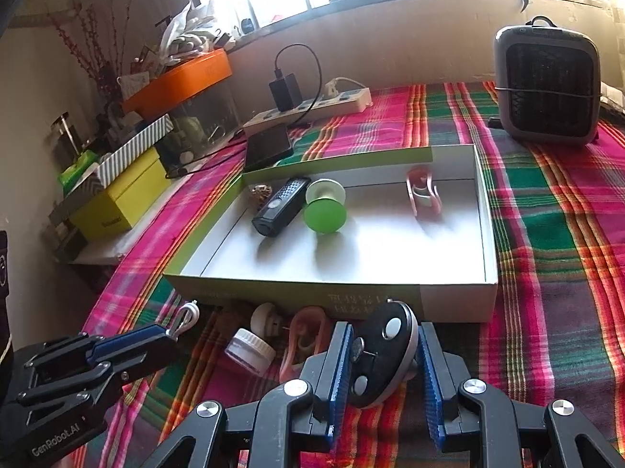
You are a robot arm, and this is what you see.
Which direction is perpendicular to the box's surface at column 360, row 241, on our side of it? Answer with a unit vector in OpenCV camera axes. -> x=-0.36, y=-0.71, z=-0.60
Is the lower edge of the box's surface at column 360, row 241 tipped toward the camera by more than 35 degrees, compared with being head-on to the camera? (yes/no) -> Yes.
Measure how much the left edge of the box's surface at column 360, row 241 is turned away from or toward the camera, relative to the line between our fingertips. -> Away by 12 degrees.
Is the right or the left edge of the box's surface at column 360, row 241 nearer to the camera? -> Right.
